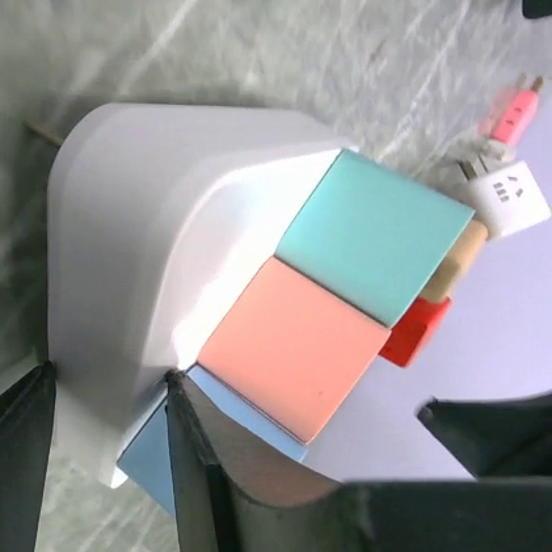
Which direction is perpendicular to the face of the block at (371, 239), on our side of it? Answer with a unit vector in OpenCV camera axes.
[-0.05, -0.17, -0.98]
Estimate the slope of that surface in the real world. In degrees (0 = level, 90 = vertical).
78 degrees.
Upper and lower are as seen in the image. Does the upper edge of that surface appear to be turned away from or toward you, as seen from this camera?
Away.
